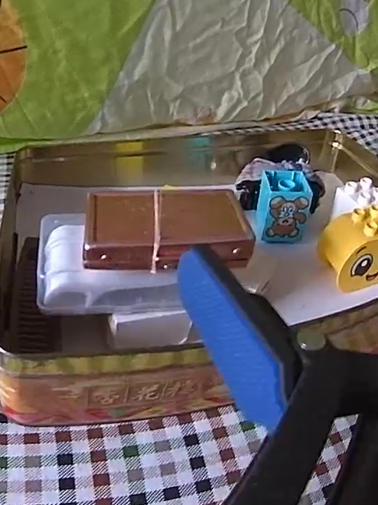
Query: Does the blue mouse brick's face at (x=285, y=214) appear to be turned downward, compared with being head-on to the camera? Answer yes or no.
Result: Yes
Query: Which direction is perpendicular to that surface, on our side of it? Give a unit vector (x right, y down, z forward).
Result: x=-0.01, y=0.61, z=-0.79
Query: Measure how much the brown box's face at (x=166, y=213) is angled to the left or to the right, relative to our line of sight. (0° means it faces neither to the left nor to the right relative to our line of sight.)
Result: Right by 7°
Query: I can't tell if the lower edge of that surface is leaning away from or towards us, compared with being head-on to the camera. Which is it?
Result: Towards
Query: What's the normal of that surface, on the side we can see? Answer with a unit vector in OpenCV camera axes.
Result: x=0.13, y=-0.71, z=-0.69
